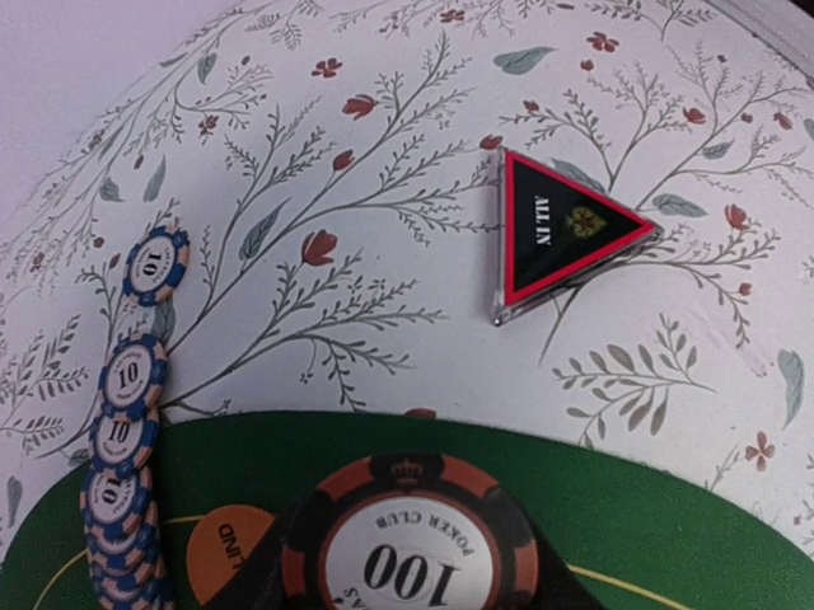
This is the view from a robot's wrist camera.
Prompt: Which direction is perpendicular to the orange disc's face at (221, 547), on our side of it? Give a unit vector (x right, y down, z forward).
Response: [-0.18, -0.36, -0.92]

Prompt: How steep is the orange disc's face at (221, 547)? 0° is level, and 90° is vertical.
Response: 1 deg

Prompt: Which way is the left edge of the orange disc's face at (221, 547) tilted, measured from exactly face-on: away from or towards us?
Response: away from us

